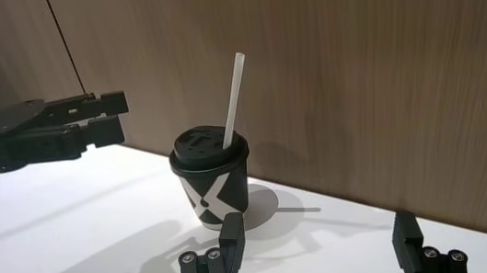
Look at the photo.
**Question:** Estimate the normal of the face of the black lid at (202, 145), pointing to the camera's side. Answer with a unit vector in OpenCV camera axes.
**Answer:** x=-0.09, y=-0.87, z=-0.48

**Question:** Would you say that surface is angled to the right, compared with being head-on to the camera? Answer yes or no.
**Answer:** No

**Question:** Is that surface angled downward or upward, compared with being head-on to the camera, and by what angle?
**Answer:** Up by 60°

